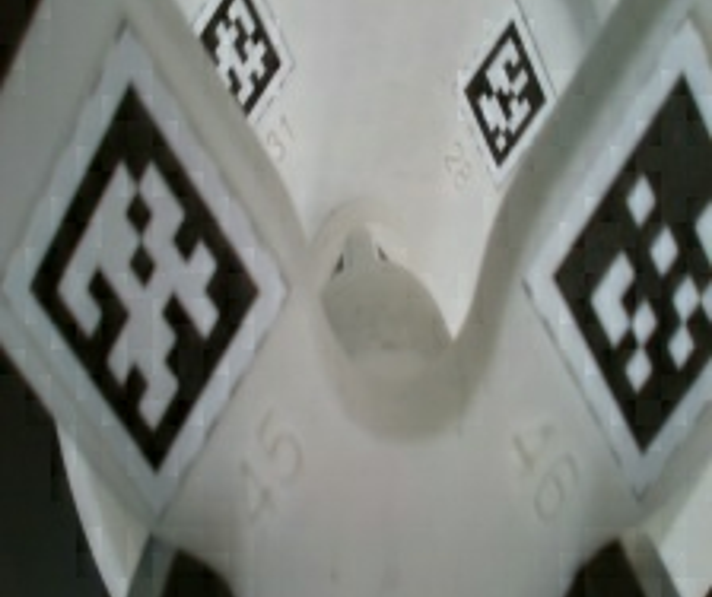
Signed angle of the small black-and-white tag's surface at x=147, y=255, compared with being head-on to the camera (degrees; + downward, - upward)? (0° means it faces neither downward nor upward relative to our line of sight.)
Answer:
18
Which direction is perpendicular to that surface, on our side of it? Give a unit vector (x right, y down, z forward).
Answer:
x=0.06, y=0.34, z=-0.94
